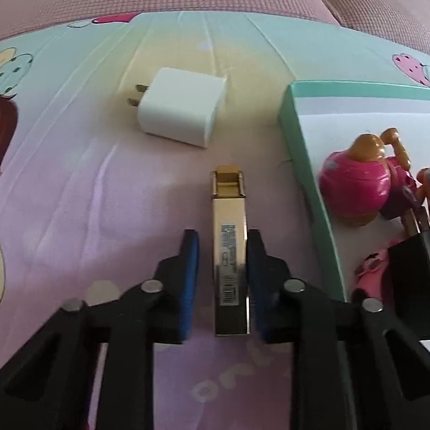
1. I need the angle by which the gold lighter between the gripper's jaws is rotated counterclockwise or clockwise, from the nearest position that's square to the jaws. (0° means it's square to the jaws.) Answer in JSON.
{"direction": "CCW", "degrees": 2}
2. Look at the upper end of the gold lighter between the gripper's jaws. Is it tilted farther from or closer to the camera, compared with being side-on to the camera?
Farther.
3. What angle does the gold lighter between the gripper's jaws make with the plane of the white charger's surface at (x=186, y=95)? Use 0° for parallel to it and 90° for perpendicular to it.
1 degree.
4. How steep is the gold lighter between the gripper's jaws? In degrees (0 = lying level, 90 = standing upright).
1 degree.
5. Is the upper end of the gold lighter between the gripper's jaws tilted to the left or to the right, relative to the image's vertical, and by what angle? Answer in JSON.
{"direction": "left", "degrees": 2}
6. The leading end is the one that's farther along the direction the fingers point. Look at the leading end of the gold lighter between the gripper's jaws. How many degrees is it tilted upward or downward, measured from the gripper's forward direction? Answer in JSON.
{"direction": "up", "degrees": 49}
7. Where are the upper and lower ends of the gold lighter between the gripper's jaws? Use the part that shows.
(x=227, y=165) and (x=232, y=335)
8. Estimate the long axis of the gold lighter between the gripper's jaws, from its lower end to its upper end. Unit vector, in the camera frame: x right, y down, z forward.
(-0.02, -0.96, 0.27)
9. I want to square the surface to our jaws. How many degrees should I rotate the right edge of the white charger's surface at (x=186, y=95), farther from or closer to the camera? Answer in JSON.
{"turn": "closer", "degrees": 2}
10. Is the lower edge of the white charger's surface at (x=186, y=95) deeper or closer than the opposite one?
Closer.
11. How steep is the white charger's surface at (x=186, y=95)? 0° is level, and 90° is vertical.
2 degrees.
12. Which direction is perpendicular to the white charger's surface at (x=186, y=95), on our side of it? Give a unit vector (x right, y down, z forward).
(0.04, -0.26, -0.97)
